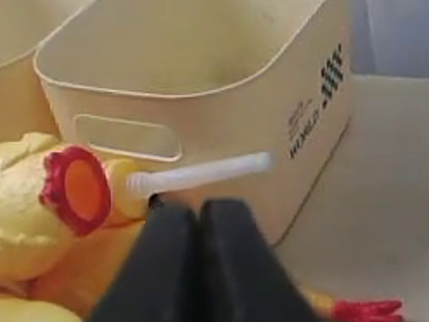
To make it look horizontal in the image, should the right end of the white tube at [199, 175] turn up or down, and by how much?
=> Turn it down by 11 deg.
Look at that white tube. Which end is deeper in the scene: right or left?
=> Left.
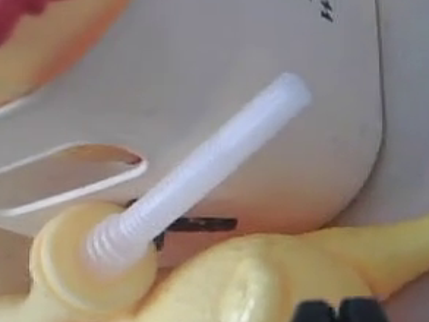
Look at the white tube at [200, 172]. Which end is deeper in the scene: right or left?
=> Left.
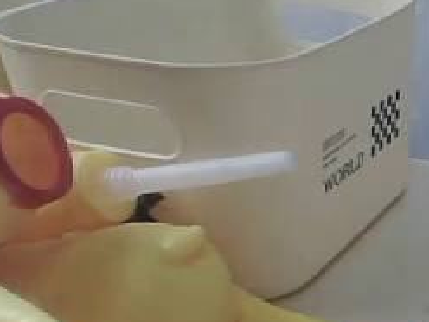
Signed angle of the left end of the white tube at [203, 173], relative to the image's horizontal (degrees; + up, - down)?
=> -7
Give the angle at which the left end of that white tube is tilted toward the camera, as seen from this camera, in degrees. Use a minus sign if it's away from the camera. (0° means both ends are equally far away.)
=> -22
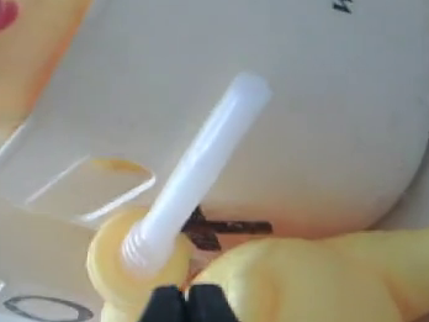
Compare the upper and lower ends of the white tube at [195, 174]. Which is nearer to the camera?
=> Upper.
